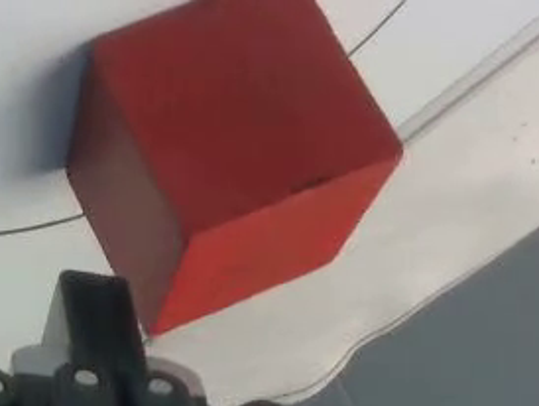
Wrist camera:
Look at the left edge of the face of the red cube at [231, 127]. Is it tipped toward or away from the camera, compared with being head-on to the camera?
Toward.
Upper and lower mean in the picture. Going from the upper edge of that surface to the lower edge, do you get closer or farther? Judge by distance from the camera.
Closer.
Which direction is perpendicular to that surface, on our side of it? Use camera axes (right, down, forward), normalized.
[0.16, -0.50, -0.85]
